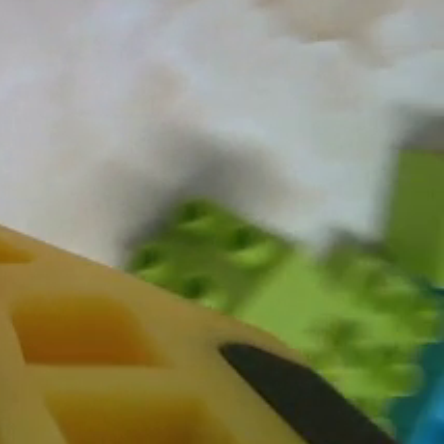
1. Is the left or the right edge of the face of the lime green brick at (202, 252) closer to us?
The right edge.
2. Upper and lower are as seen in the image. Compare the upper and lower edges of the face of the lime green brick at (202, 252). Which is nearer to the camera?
The lower edge.
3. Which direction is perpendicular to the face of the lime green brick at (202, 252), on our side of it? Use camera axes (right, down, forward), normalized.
[-0.32, -0.60, -0.73]
